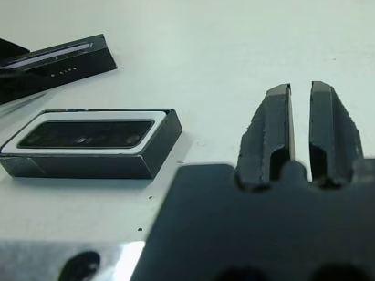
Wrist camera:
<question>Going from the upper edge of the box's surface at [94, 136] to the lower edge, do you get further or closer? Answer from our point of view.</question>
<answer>Closer.</answer>
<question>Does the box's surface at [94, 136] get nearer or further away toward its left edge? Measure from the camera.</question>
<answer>Further away.</answer>
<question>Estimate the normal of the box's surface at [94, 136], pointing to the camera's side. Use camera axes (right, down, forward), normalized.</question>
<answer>[-0.29, -0.72, -0.63]</answer>
